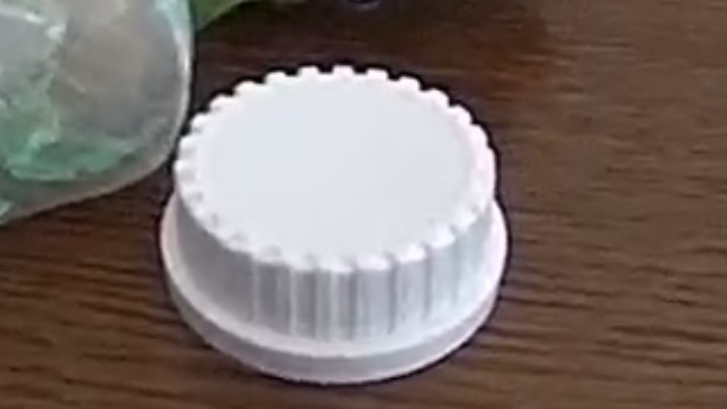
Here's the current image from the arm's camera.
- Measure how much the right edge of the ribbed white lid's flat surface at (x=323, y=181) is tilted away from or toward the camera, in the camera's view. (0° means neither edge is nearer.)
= 1 degree away
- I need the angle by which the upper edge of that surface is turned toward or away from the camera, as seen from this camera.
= 48 degrees away
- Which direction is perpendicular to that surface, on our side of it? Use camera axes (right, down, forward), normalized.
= x=0.02, y=-0.74, z=-0.68
